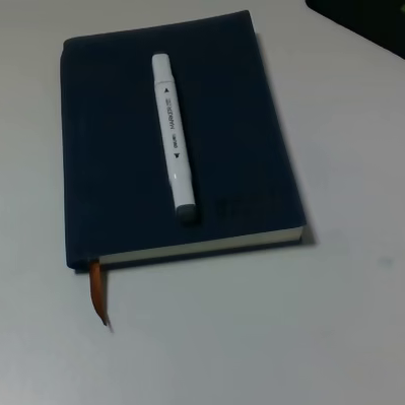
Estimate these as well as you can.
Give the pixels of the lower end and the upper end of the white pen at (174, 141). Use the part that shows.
(188, 223) and (159, 53)
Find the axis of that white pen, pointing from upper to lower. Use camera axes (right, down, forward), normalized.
x=0.15, y=0.78, z=-0.61
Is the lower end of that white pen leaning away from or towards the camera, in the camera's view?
towards
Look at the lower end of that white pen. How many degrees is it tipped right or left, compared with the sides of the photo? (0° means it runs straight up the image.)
10° right
